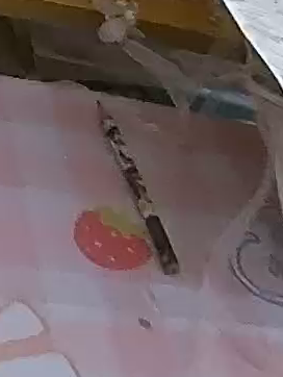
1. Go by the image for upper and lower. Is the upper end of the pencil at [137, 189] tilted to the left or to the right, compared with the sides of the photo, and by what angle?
24° to the left
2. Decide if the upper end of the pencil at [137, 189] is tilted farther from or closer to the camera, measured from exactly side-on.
Farther from the camera
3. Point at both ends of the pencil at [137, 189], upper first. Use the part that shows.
[97, 105] and [174, 275]
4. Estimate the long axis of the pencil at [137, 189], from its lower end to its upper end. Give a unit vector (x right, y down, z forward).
[-0.31, -0.66, 0.69]
